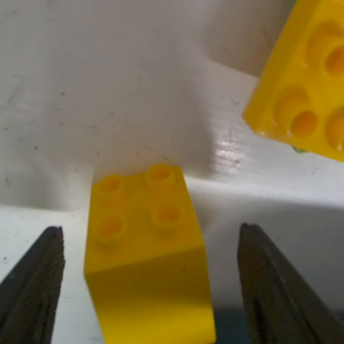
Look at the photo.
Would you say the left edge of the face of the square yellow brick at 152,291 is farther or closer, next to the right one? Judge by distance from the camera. closer
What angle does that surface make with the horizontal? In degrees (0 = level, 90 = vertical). 1°
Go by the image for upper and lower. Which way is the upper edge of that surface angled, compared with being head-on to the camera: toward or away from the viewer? toward
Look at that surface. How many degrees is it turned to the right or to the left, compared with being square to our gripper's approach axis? 5° right
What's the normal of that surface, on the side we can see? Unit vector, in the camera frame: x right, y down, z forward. x=0.15, y=0.60, z=-0.78
